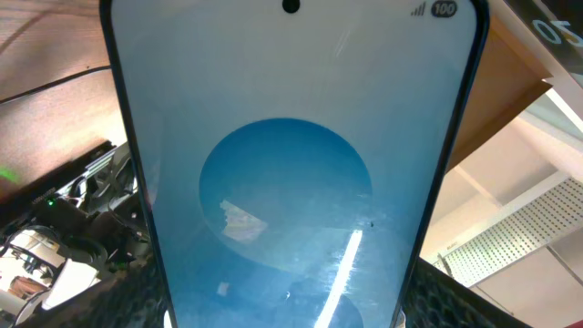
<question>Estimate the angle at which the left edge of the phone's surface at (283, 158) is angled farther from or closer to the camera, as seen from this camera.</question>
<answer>Farther from the camera by 2 deg</answer>
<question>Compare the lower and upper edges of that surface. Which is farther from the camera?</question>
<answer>The lower edge</answer>
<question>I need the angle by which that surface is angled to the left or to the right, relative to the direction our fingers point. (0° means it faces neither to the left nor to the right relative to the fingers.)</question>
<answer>0 deg</answer>
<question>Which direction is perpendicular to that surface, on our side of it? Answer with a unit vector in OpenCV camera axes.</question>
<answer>x=-0.01, y=0.38, z=-0.92</answer>
